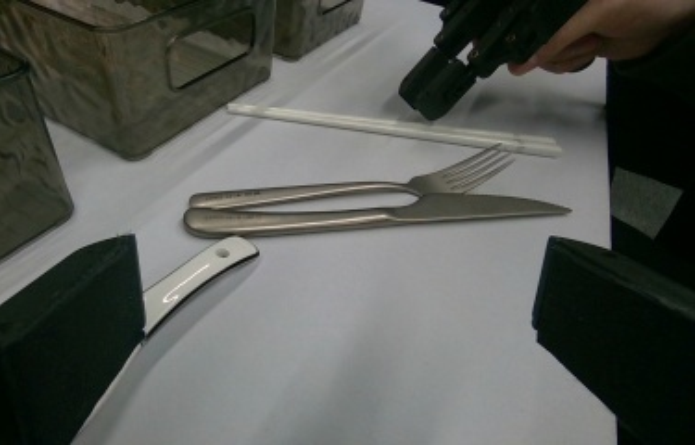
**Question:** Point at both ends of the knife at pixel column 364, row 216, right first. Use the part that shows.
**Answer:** column 569, row 199 and column 184, row 230

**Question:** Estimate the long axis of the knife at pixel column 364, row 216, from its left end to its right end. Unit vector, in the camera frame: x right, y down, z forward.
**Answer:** x=0.94, y=-0.08, z=0.34

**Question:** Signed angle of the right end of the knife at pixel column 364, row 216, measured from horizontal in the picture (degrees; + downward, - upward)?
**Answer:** -5

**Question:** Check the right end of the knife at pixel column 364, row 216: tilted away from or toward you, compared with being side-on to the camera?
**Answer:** away from me

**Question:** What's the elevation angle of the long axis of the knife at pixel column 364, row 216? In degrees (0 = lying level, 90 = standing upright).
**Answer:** 0°

